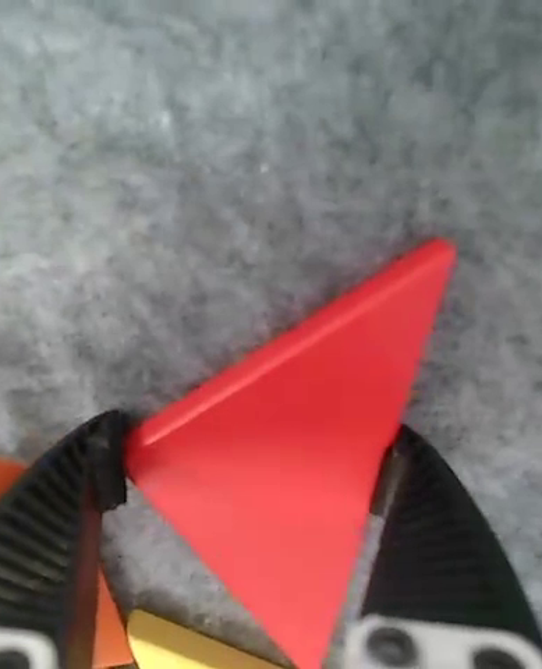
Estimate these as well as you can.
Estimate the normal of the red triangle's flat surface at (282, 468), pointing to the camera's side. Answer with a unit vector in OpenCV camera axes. x=0.06, y=0.46, z=-0.88
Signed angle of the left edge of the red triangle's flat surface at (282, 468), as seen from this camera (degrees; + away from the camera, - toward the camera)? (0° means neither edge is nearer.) -5
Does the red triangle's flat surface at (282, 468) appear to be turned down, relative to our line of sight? yes
